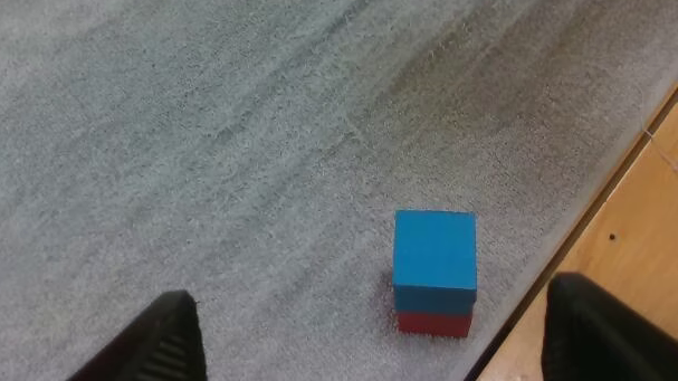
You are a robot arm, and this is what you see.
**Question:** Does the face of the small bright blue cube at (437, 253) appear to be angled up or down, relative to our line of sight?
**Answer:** up

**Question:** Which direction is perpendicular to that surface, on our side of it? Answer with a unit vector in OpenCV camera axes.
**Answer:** [-0.08, -0.46, -0.89]

